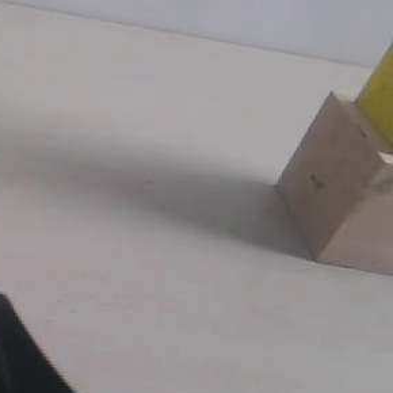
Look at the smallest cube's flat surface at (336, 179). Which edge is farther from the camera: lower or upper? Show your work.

Normal (right, down, forward): [-0.91, -0.12, -0.40]
Result: upper

